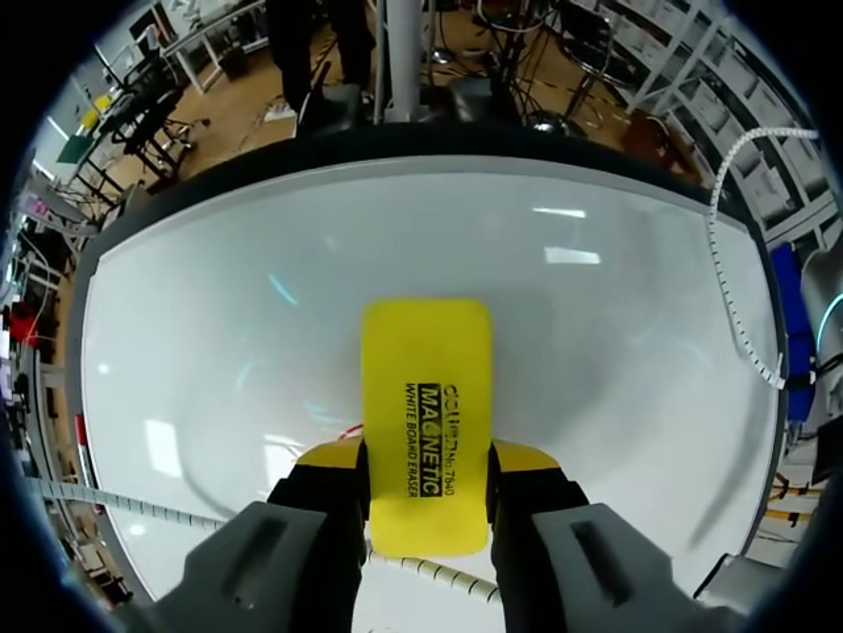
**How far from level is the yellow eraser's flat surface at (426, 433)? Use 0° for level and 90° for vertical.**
2 degrees

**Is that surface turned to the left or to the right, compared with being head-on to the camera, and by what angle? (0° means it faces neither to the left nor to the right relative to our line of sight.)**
left by 1 degree

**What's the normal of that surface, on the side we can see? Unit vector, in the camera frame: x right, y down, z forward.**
[-0.03, -0.20, -0.98]

